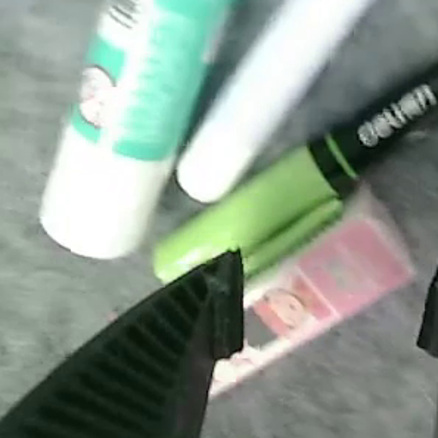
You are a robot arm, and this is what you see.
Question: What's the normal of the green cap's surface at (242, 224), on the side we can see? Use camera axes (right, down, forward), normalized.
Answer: [-0.33, 0.22, -0.92]

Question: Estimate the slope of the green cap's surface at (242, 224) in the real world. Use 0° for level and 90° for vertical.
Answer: 18°

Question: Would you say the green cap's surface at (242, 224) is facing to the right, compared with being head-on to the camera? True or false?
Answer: false

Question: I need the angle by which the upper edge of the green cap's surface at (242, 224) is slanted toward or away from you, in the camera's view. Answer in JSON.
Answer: {"direction": "toward", "degrees": 14}

